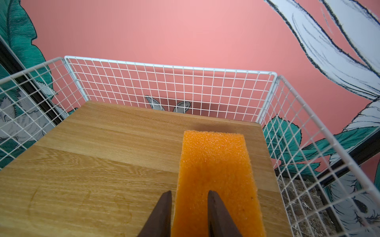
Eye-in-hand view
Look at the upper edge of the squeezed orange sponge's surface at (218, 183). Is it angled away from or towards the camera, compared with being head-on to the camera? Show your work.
Normal (right, down, forward): (-0.01, -0.76, -0.65)
Result: Away
